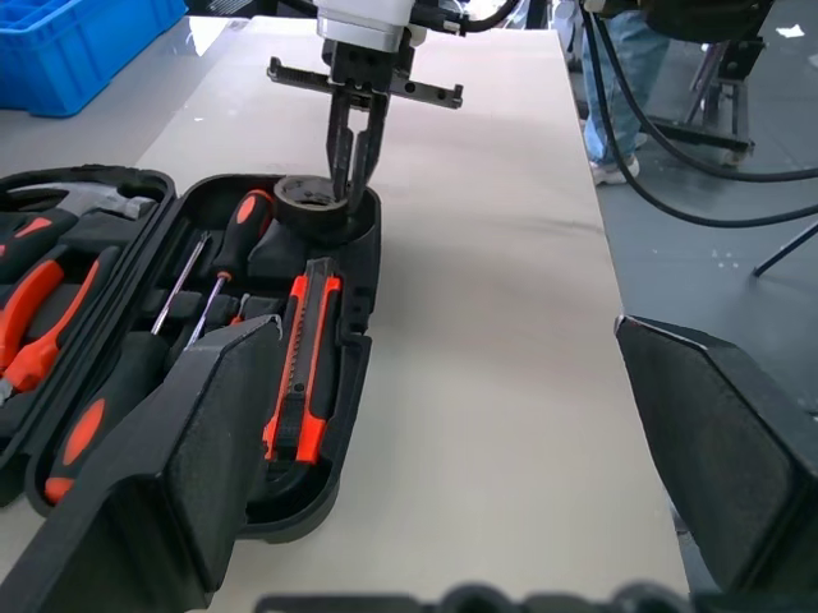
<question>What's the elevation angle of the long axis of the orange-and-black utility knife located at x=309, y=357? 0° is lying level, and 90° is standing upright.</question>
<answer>1°</answer>
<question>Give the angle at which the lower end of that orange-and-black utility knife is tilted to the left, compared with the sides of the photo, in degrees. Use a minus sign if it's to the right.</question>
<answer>7</answer>
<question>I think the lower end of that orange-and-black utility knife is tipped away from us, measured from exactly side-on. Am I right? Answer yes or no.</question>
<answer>no</answer>
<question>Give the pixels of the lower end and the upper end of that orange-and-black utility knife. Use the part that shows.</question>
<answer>x=296, y=463 and x=321, y=257</answer>
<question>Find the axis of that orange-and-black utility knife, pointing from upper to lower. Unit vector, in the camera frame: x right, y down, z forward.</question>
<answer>x=0.03, y=0.76, z=-0.65</answer>
